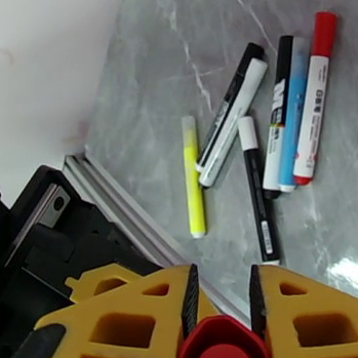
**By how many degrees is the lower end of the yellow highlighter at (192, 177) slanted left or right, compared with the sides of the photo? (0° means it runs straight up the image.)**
Right by 5 degrees

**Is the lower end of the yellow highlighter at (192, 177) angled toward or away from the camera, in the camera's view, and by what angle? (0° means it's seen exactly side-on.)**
Toward by 10 degrees

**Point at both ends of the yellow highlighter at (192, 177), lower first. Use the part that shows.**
(198, 238) and (187, 116)

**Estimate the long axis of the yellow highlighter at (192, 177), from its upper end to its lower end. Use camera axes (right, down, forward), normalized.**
[0.07, 0.98, -0.17]

